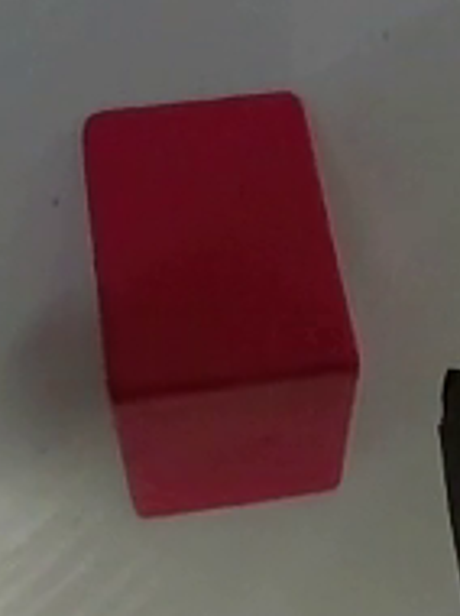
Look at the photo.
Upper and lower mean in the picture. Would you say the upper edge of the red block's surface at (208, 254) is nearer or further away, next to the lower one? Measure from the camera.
Further away

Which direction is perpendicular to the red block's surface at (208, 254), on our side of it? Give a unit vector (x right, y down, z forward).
x=-0.01, y=-0.48, z=-0.88

